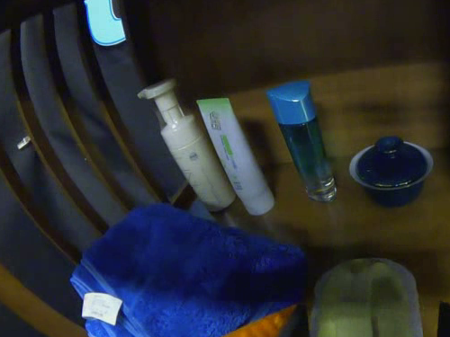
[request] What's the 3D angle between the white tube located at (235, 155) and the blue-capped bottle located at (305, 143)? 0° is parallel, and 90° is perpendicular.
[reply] 7 degrees
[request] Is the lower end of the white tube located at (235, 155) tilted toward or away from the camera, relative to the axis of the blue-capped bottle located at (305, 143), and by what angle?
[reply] 6 degrees toward
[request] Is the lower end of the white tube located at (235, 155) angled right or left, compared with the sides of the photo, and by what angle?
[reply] 26 degrees right
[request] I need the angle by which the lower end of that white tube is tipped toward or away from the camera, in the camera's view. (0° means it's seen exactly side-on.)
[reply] 23 degrees away
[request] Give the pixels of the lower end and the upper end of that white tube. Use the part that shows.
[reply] (266, 213) and (209, 95)
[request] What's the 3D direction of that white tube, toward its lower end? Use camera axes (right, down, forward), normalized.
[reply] [0.40, 0.83, 0.39]
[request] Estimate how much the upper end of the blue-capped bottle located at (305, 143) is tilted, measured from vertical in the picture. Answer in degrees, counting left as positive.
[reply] 21
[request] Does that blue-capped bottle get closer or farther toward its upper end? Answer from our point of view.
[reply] Closer
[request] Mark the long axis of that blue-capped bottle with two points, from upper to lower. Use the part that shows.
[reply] (284, 84) and (328, 202)
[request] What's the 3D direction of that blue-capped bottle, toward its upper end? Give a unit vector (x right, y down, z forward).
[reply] [-0.44, -0.76, -0.48]
